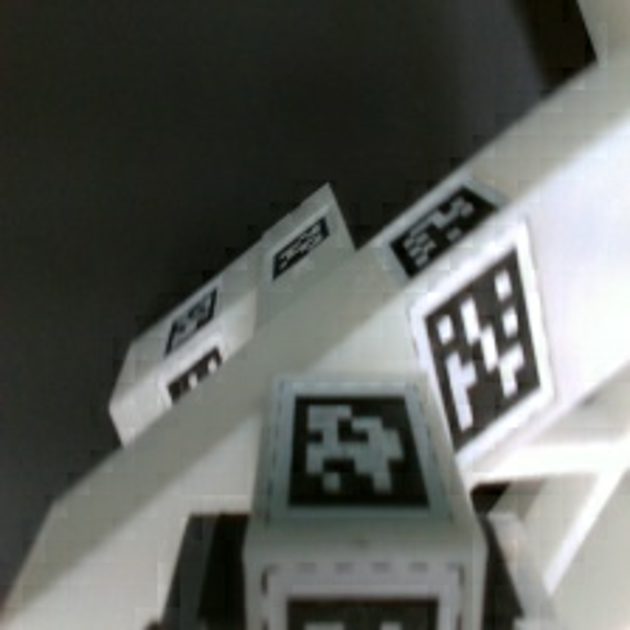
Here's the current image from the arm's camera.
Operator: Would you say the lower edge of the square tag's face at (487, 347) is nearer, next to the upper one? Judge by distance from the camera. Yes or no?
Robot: No.
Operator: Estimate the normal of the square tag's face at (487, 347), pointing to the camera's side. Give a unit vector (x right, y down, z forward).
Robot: (0.07, 0.27, -0.96)
